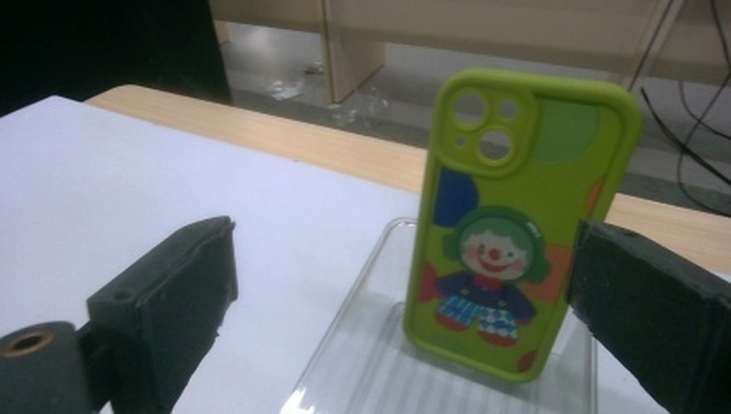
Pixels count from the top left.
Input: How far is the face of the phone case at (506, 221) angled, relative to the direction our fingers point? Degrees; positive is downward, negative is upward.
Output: 8
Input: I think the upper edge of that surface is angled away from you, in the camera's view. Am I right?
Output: no
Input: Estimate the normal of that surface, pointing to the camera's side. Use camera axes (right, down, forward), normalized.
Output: x=-0.37, y=0.41, z=-0.83
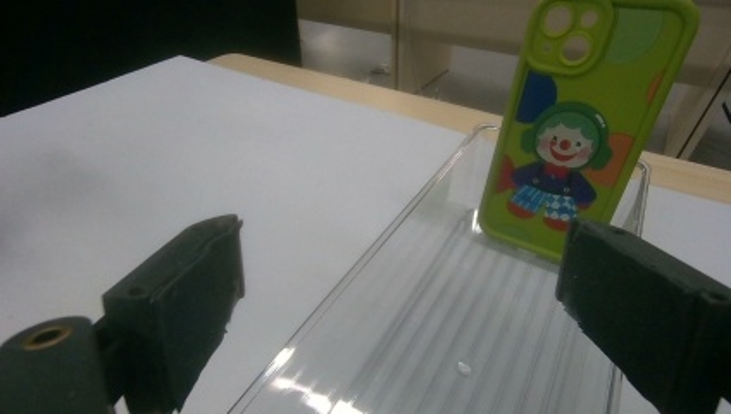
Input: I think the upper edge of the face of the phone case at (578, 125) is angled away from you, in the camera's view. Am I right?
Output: no
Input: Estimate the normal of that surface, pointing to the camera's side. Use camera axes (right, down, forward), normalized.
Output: x=-0.51, y=0.34, z=-0.79
